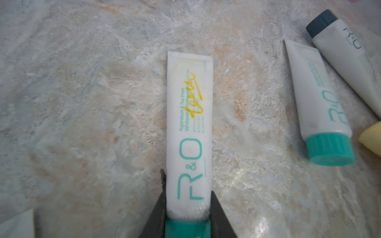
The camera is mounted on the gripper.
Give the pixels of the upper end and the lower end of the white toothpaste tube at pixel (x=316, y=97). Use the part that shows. (x=296, y=34) and (x=337, y=165)
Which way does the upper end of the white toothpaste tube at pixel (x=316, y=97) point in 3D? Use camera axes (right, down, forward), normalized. (0.22, -0.83, 0.51)
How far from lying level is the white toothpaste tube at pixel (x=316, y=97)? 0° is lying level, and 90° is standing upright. 8 degrees
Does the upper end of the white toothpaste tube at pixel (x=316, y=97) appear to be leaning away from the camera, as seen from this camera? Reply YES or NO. YES
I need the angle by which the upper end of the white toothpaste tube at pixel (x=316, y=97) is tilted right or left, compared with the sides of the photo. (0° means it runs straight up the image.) 18 degrees left
